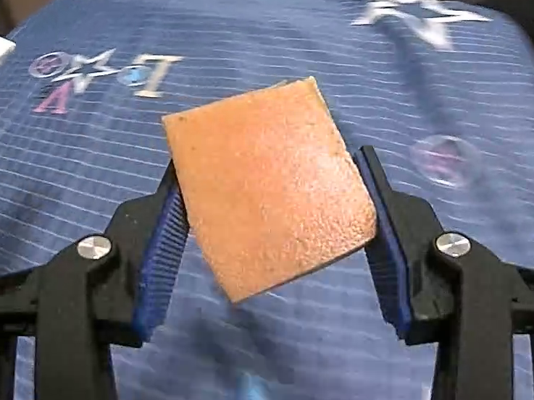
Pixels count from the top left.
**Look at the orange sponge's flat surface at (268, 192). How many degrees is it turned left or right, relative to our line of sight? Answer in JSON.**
{"direction": "none", "degrees": 0}

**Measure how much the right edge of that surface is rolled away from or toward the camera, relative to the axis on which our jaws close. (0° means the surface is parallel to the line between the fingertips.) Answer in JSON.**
{"direction": "none", "degrees": 0}

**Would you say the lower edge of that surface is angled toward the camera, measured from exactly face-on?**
Yes

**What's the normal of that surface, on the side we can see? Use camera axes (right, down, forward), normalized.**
(0.00, -0.29, -0.96)

